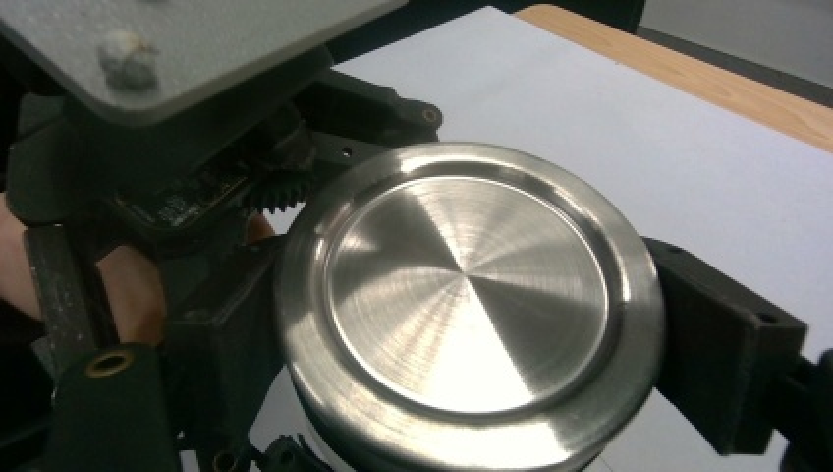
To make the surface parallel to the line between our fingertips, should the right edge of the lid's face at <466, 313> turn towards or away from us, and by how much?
turn it 1 deg towards us

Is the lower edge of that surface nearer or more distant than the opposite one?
nearer

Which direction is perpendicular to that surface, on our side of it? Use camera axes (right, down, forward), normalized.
(0.04, -0.55, -0.84)

